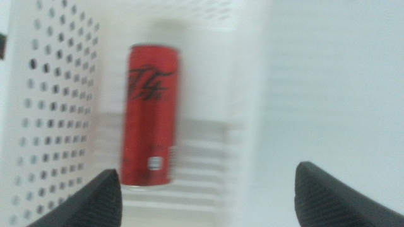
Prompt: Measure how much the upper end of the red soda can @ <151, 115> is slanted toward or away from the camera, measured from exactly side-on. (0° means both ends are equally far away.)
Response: 2° away

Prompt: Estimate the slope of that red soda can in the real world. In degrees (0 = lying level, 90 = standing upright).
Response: 2°

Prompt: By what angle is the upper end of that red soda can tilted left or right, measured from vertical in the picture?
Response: 6° right

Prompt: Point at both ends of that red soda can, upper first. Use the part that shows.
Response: <158, 45> and <144, 186>

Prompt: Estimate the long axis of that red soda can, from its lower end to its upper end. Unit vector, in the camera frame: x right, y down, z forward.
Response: x=0.09, y=-0.99, z=0.05

